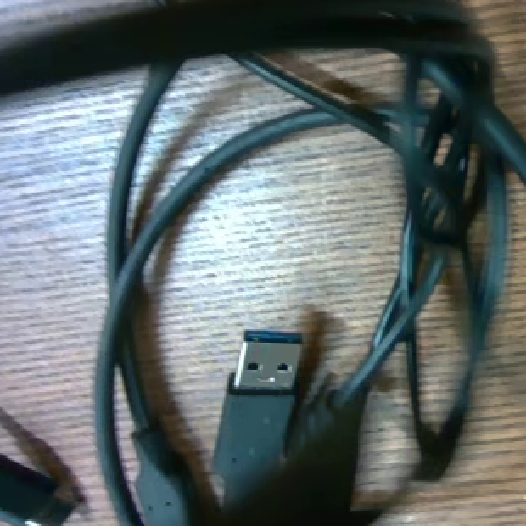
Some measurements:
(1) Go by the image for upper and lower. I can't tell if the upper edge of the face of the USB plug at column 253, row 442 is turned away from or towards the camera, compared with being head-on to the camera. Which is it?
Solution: towards
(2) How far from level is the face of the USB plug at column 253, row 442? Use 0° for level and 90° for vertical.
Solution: 2 deg
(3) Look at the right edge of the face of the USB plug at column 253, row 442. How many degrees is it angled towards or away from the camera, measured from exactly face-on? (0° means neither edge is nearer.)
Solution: towards by 27 deg
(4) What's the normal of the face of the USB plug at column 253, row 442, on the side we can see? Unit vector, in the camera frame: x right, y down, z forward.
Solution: (-0.42, 0.22, -0.88)
